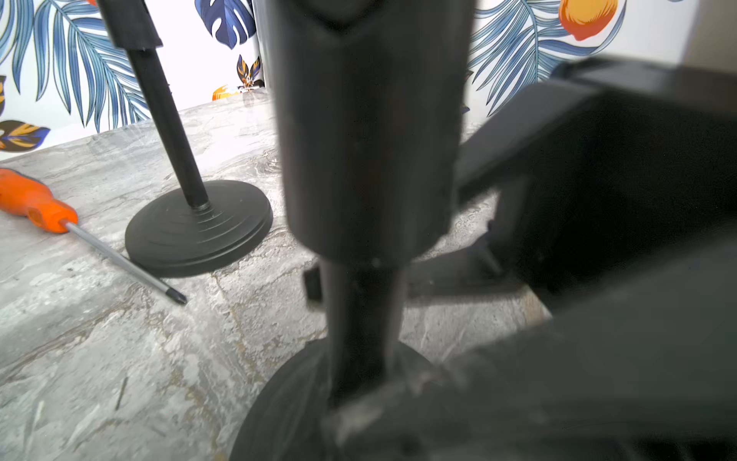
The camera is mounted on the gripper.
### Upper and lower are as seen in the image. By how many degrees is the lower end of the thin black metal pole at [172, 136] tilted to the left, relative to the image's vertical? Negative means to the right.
-21

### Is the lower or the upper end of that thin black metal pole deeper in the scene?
Lower.

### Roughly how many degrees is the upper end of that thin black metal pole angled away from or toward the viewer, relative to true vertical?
Toward by 4 degrees.

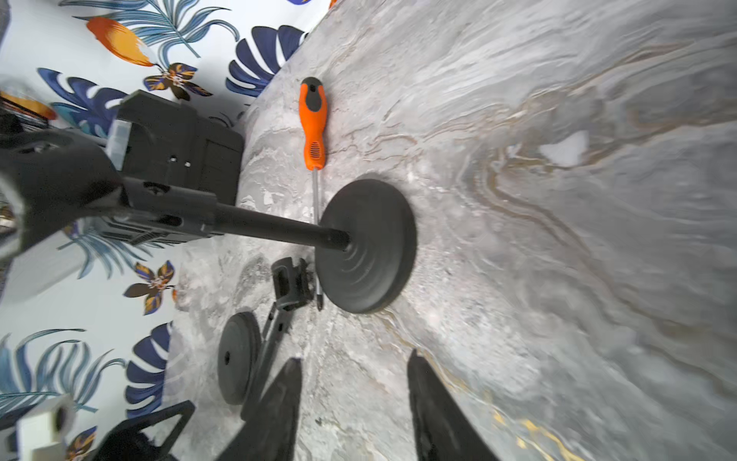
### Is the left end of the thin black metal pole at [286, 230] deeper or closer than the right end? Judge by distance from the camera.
Closer.

